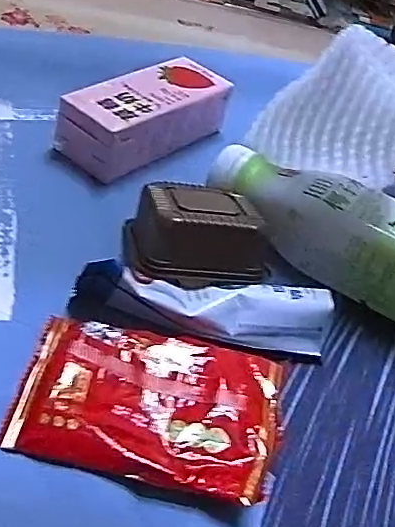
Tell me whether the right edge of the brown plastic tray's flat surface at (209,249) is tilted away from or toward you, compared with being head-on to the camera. Away.
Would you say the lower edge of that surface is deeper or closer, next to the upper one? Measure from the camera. Deeper.
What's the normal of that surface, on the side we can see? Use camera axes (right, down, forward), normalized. (0.20, 0.22, -0.95)
